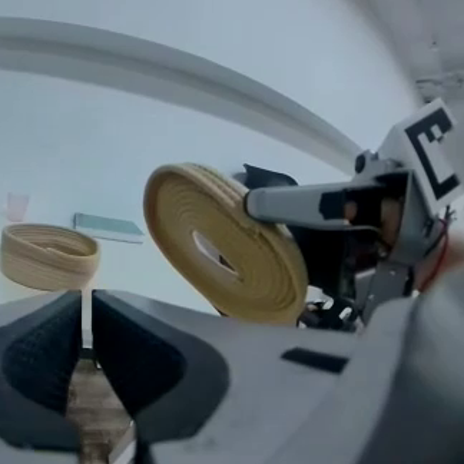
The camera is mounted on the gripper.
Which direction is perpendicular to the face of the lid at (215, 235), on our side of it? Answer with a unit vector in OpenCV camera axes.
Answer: x=-0.52, y=0.47, z=-0.71
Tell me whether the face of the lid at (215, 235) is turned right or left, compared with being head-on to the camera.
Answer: Left
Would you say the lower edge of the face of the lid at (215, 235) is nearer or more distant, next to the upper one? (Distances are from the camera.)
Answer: More distant
